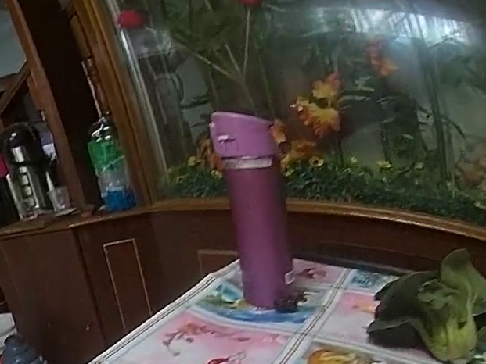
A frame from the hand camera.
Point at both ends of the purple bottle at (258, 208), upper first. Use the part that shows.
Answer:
(239, 110) and (270, 307)
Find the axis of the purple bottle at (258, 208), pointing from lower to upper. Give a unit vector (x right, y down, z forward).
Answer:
(-0.11, -0.99, -0.12)
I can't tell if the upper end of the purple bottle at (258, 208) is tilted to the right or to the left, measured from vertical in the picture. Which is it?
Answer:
To the left.
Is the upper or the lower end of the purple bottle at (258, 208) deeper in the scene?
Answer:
The lower end.
